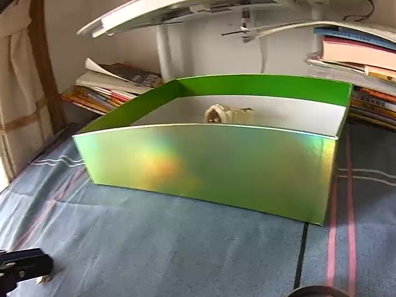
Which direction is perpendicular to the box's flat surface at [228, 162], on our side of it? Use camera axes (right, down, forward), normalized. x=-0.51, y=0.47, z=-0.71
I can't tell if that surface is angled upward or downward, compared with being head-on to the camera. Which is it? down
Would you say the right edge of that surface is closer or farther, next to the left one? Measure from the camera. closer
